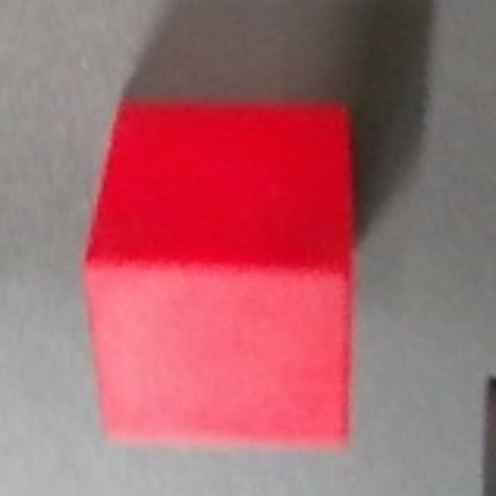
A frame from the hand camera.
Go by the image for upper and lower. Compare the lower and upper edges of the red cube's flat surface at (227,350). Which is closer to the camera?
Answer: the upper edge
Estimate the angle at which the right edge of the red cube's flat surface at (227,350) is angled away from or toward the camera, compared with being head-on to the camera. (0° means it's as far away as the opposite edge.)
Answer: 6 deg toward the camera
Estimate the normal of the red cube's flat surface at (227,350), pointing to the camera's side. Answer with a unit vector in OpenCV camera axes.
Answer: (-0.05, 0.65, -0.76)
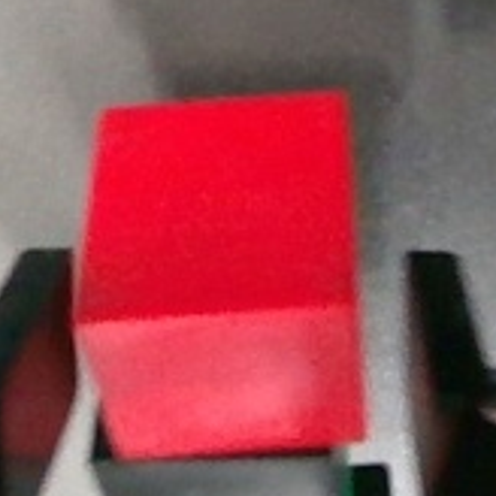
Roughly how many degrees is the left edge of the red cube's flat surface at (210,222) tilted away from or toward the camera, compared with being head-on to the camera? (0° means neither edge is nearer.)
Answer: 6 deg away from the camera
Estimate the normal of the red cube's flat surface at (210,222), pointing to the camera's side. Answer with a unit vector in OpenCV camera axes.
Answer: (-0.06, -0.60, -0.80)
